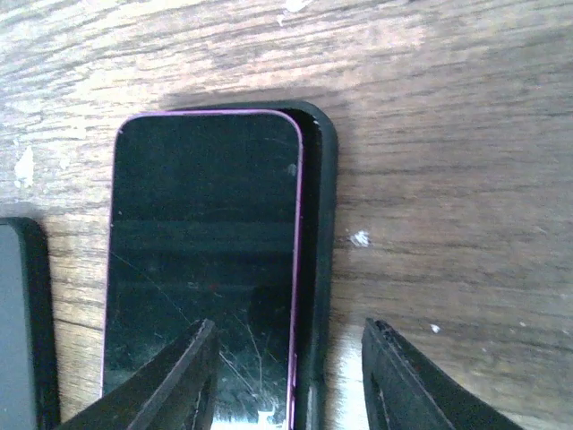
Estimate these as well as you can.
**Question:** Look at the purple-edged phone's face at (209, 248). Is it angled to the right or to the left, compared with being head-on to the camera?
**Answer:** left

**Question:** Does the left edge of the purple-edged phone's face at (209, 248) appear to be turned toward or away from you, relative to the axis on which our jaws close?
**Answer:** away

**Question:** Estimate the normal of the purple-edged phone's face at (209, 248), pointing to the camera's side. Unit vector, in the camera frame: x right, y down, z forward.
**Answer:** x=-0.28, y=0.00, z=-0.96

